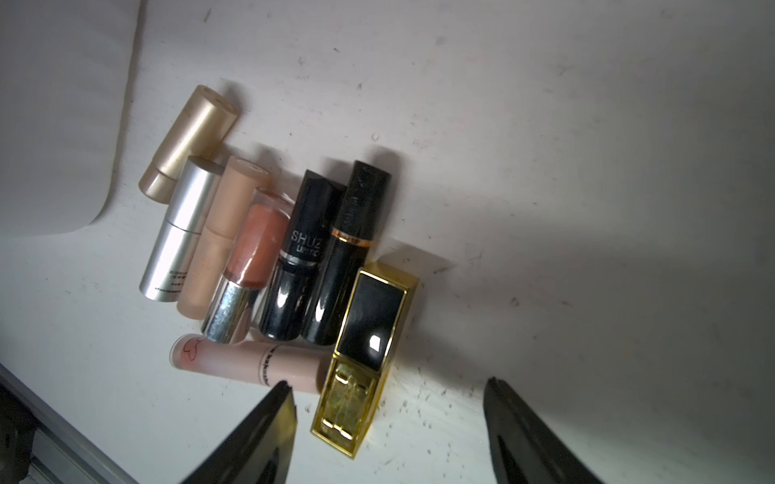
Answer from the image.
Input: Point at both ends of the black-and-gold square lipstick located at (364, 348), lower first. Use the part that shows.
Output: (336, 451) and (388, 265)
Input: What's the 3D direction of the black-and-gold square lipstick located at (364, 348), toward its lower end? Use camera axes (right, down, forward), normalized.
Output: (-0.28, 0.95, 0.15)
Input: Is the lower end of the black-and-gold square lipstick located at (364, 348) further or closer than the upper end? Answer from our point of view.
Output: Further
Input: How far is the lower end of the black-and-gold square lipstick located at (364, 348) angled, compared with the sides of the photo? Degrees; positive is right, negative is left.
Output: -16
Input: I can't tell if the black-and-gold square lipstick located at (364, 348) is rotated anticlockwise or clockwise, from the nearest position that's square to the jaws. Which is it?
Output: Clockwise
